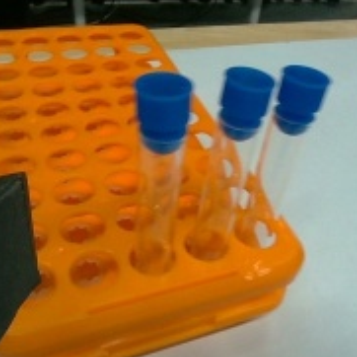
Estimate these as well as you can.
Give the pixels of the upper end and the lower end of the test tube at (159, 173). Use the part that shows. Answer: (167, 73) and (152, 273)
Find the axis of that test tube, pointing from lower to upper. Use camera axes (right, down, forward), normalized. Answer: (0.08, -0.70, -0.71)
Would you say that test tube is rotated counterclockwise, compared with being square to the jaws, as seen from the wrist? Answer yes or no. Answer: No.
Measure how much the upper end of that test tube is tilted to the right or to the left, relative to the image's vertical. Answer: 4° right.
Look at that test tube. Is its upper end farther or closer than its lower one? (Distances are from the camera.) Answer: Closer.
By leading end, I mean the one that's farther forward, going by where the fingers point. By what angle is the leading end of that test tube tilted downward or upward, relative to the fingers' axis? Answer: 63° down.
